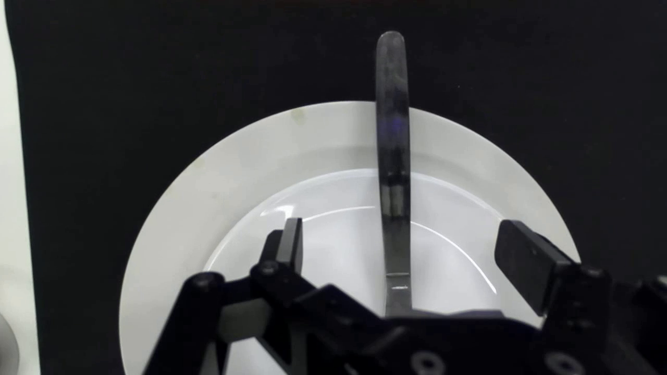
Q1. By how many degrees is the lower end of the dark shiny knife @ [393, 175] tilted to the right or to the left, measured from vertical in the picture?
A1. 2° to the right

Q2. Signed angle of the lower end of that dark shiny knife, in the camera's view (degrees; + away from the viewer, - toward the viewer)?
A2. 15

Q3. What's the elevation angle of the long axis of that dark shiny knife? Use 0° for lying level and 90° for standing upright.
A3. 4°

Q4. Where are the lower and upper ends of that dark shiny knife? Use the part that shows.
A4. [398, 316] and [388, 31]

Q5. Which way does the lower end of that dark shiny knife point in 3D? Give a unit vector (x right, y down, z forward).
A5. [0.07, 0.96, 0.26]

